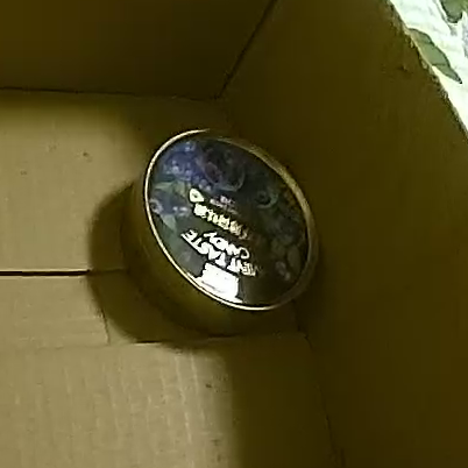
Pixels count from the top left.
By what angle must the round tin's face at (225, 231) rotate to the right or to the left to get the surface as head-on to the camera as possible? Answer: Turn it 28 deg left.
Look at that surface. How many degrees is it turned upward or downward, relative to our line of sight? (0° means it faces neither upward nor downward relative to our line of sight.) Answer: 32 deg up.
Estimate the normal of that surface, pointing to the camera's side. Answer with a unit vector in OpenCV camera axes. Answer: [0.42, -0.48, -0.77]
